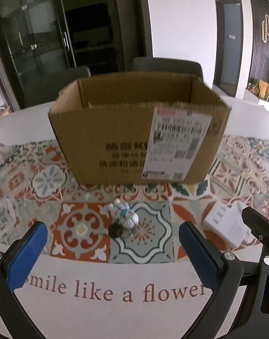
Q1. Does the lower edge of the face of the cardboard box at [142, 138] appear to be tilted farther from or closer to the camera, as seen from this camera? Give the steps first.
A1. Normal (right, down, forward): (0.01, 0.75, -0.67)
Result: farther

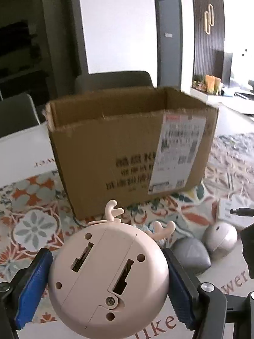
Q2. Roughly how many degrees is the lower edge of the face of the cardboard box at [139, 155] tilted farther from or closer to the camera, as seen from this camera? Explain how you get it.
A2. Normal (right, down, forward): (0.37, 0.58, -0.73)
Result: 35° farther

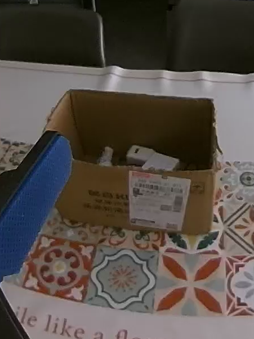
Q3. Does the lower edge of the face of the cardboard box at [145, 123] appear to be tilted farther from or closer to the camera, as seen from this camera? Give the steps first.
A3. Normal (right, down, forward): (-0.21, 0.72, -0.66)
Result: farther

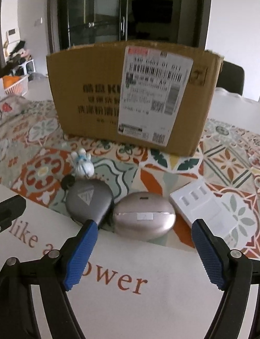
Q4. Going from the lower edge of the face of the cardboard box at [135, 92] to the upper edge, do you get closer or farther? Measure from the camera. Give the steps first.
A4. Normal (right, down, forward): (-0.31, 0.71, -0.63)
Result: closer

